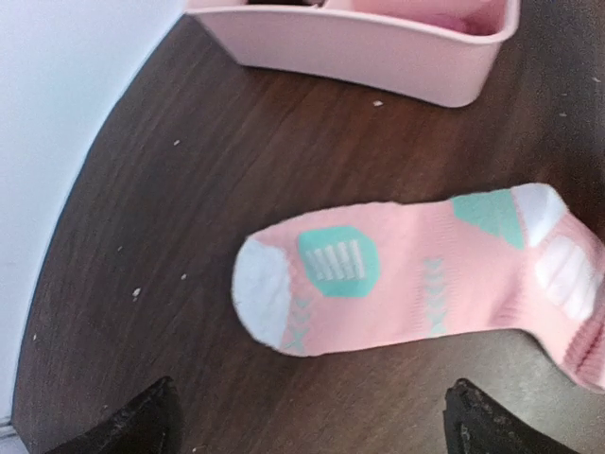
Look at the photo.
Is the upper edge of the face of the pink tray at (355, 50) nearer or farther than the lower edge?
Nearer.
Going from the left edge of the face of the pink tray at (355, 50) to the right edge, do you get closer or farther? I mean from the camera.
Closer.
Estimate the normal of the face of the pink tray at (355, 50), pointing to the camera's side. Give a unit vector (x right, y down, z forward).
(-0.38, 0.93, -0.05)
